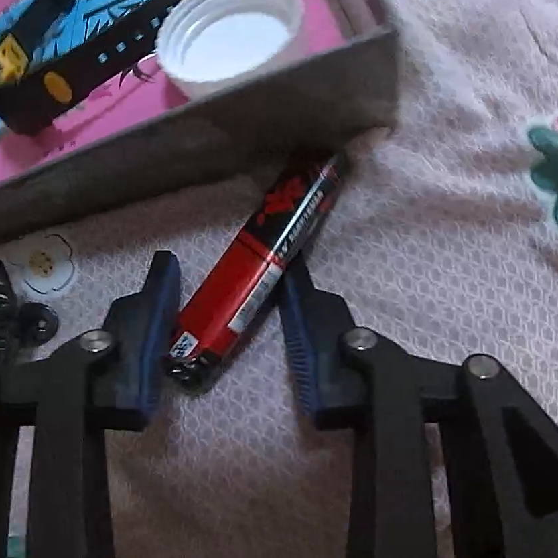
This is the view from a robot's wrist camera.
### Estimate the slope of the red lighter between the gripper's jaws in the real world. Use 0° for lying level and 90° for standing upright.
6 degrees.

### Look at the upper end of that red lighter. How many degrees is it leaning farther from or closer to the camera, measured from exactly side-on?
Farther from the camera by 9 degrees.

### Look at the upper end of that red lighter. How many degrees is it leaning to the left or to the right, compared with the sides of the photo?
To the right by 35 degrees.

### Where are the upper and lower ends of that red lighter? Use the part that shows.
[332, 146] and [171, 377]

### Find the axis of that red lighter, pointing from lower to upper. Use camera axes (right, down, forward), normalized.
[0.55, -0.83, 0.14]

